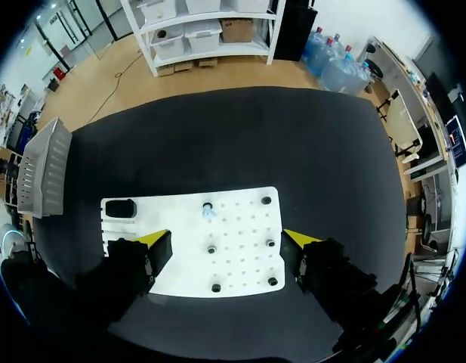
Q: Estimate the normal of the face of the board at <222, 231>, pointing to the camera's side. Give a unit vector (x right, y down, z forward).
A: (0.02, -0.22, -0.98)
